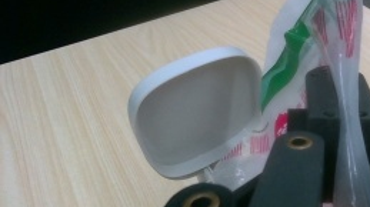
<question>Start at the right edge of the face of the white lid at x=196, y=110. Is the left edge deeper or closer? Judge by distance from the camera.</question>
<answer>closer</answer>
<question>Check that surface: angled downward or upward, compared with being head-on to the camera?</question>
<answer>down</answer>
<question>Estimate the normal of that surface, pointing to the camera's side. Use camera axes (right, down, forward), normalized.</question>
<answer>x=0.43, y=0.60, z=-0.68</answer>
